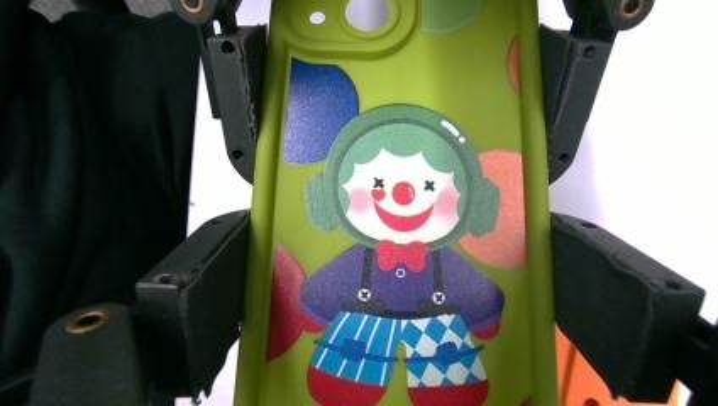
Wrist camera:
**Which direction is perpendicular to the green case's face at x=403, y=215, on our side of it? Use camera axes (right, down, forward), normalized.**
[0.00, -0.14, -0.99]

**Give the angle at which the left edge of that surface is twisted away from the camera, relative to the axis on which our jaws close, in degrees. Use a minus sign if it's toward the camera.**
0

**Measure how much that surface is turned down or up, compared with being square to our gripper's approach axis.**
26 degrees up

